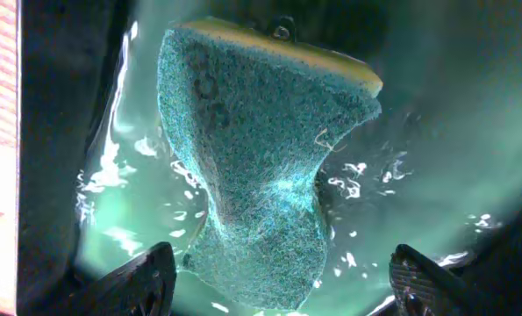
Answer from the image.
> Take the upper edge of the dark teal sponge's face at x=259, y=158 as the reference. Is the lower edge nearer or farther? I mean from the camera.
Farther
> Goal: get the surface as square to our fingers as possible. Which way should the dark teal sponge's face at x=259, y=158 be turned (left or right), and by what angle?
Turn it 3 degrees right
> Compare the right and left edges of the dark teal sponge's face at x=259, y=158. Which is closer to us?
Right
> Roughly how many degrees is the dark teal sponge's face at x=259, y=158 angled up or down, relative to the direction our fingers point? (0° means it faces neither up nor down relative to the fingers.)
6 degrees down
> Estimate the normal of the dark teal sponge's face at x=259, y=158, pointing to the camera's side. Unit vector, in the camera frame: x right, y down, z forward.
(-0.12, 0.53, -0.84)
